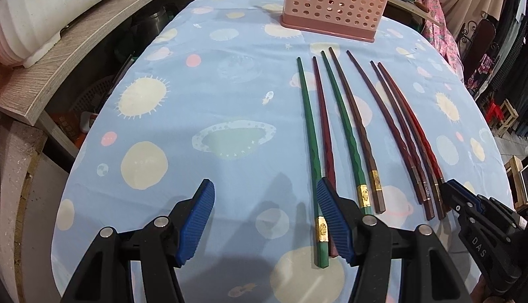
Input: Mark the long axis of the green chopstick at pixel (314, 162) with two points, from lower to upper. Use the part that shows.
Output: (321, 268) and (298, 57)
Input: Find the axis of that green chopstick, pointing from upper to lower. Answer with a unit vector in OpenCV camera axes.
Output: [-0.02, 0.86, -0.51]
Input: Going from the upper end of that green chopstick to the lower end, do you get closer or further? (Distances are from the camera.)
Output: closer
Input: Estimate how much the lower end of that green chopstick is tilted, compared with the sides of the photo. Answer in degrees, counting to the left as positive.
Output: -6
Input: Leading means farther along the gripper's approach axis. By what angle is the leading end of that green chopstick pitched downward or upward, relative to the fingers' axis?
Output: up by 38 degrees
